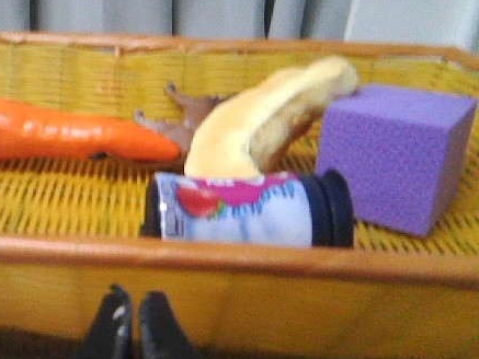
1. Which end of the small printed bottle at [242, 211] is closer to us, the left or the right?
Left.
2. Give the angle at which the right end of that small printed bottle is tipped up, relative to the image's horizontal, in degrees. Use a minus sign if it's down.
-2
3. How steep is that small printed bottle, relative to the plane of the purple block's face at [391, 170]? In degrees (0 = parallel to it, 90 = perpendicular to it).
41 deg.
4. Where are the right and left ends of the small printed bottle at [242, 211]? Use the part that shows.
[353, 214] and [141, 207]
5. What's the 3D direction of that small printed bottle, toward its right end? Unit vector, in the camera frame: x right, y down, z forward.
(0.96, 0.04, 0.28)
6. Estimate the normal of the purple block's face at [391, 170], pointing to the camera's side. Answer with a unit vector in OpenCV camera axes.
(-0.46, 0.32, -0.83)
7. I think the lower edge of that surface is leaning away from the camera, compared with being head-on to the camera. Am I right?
Yes.
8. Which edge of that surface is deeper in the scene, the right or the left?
Left.
